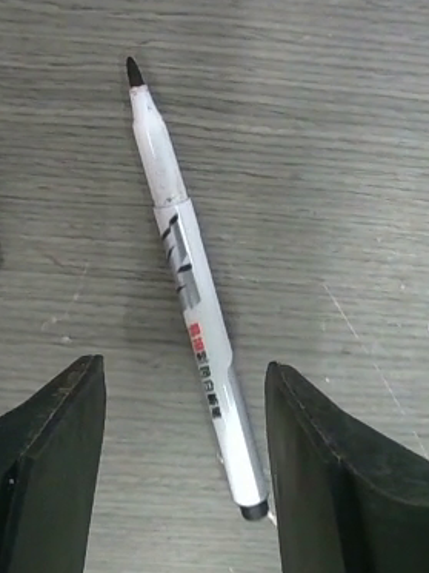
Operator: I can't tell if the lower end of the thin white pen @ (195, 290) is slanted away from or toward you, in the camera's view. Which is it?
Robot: away
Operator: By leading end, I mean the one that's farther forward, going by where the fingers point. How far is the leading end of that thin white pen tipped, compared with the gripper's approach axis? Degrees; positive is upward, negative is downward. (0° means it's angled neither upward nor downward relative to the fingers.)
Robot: 55
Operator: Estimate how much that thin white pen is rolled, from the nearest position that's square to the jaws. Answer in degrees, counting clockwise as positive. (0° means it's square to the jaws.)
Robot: -18
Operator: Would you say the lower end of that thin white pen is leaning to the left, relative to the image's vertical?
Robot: no
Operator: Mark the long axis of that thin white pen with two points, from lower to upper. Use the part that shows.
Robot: (256, 519) and (134, 57)
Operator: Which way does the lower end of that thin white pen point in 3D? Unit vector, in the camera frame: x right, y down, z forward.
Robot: (0.24, 0.94, 0.25)
